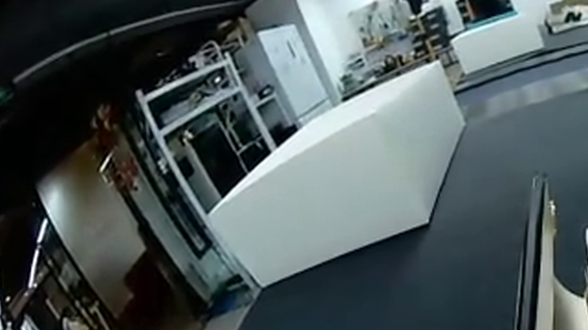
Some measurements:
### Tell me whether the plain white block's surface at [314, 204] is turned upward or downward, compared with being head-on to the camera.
Downward.

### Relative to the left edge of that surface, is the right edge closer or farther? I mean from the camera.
Closer.

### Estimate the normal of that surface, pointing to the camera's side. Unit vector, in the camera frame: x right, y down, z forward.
(-0.46, 0.38, -0.80)

